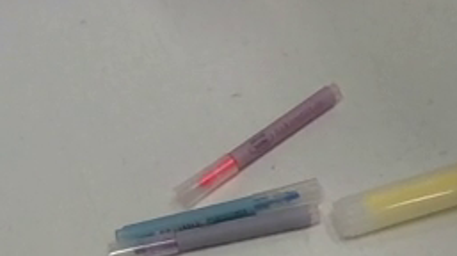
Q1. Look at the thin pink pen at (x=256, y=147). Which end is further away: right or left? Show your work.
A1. Ends: right (x=339, y=89); left (x=176, y=204)
Axis, left to right (right, down, forward): x=0.79, y=-0.53, z=0.31
Result: the right end

